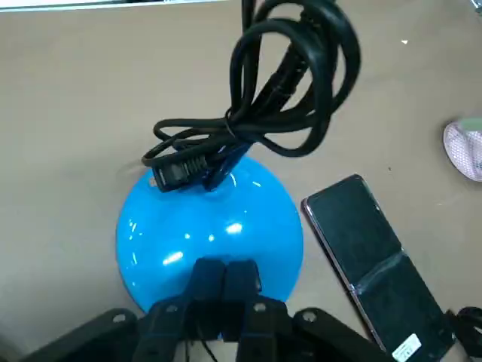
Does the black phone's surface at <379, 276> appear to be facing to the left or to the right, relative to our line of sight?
to the right
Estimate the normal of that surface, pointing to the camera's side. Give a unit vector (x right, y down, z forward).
(0.30, -0.36, -0.89)
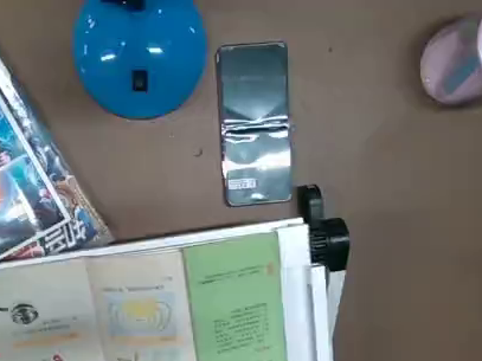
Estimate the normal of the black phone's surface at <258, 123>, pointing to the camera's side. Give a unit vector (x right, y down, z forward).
(0.17, 0.00, -0.99)
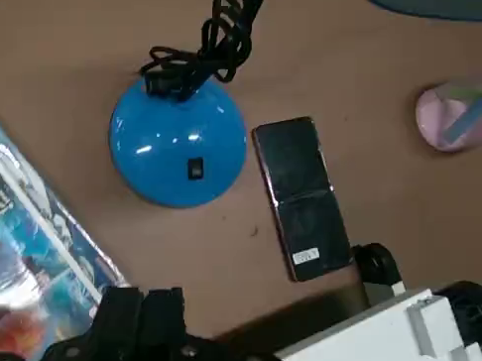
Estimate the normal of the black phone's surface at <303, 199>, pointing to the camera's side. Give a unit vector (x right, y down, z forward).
(0.40, -0.16, -0.90)
